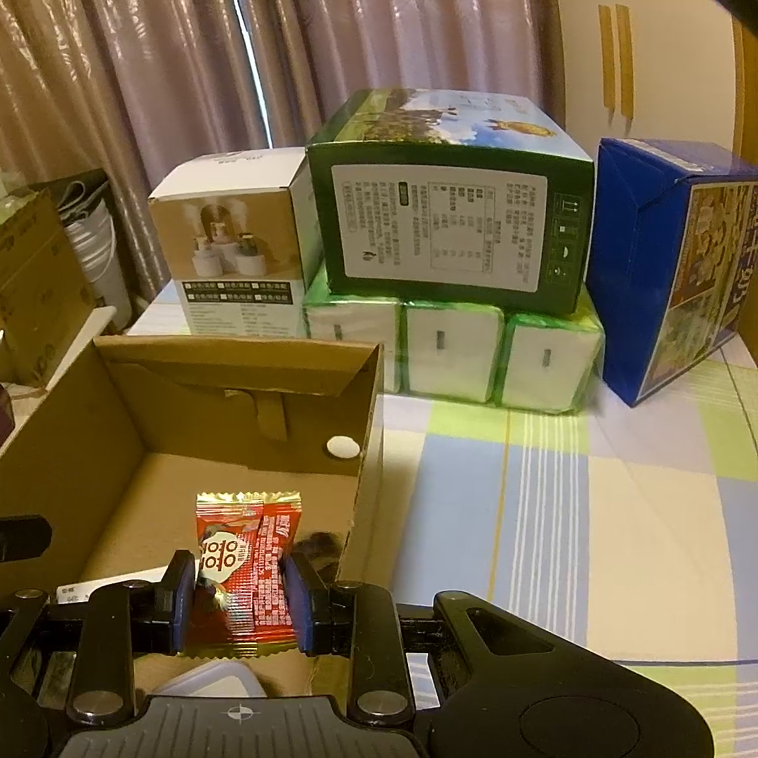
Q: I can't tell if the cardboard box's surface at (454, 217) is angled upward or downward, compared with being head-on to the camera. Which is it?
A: down
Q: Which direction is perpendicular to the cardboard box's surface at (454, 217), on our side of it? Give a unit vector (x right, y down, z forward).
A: (-0.15, 0.64, -0.75)
